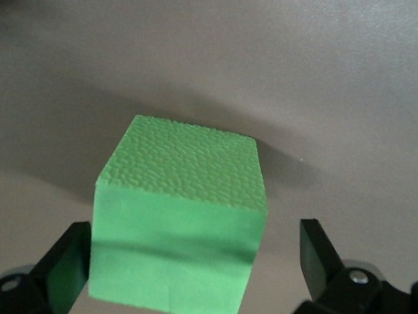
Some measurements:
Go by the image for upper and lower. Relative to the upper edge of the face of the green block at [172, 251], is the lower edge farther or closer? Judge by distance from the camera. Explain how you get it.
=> Normal (right, down, forward): x=-0.07, y=0.47, z=-0.88
Result: farther
